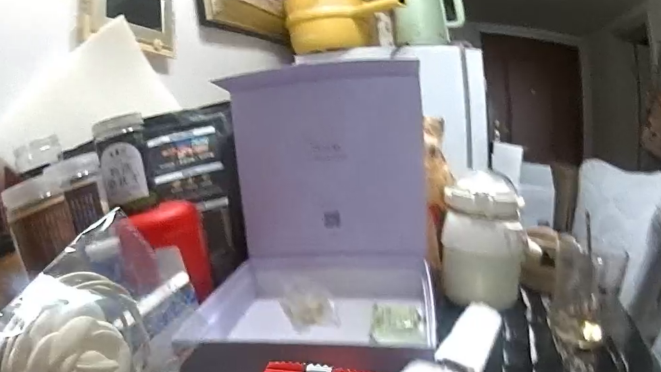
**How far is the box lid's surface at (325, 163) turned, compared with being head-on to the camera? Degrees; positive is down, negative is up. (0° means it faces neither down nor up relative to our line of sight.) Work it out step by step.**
Normal (right, down, forward): x=-0.17, y=0.07, z=-0.98
Result: 1

